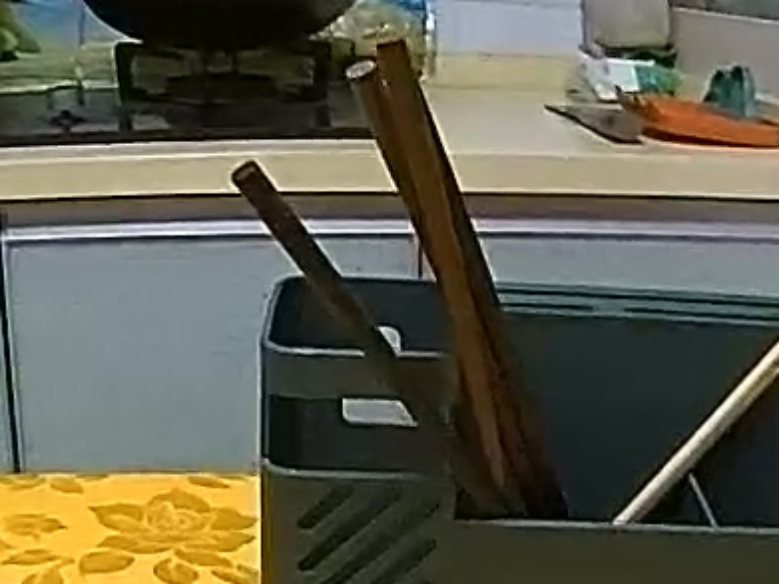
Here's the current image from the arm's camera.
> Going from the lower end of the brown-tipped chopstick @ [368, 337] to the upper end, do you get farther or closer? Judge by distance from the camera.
closer
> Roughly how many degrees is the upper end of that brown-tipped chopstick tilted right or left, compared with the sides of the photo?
left by 36°
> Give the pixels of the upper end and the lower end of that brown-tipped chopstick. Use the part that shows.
[238, 166] and [493, 511]
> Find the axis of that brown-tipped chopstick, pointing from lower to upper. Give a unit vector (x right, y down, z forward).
(-0.49, -0.70, -0.52)
